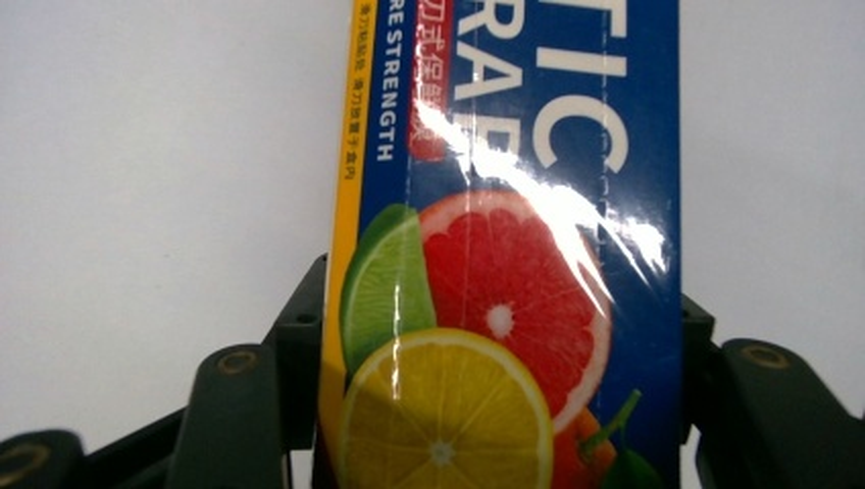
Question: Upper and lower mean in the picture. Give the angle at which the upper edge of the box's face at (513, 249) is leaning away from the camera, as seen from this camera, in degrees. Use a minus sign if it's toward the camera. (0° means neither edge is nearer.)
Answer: 7

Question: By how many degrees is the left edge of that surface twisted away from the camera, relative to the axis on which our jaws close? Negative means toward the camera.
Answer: 0

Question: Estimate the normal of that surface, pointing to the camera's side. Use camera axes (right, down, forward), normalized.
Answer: (0.00, -0.13, -0.99)

